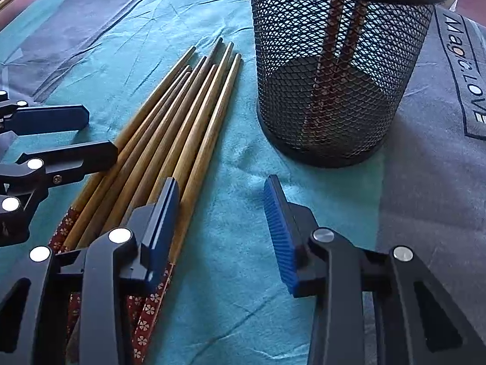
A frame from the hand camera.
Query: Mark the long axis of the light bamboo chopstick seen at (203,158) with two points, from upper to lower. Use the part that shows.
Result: (239,53) and (169,261)
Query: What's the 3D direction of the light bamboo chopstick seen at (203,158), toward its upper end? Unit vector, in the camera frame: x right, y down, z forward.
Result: (0.21, -0.89, 0.40)
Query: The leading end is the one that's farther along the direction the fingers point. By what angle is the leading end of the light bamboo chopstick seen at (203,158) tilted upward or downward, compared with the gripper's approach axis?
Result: 38° up
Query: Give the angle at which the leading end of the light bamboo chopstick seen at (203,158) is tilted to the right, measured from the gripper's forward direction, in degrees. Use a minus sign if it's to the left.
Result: 19
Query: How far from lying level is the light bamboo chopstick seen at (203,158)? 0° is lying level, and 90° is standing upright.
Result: 0°
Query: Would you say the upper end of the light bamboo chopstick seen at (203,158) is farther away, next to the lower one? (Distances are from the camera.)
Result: yes
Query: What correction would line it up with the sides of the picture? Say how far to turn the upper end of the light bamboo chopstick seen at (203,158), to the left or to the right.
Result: turn it 19° left
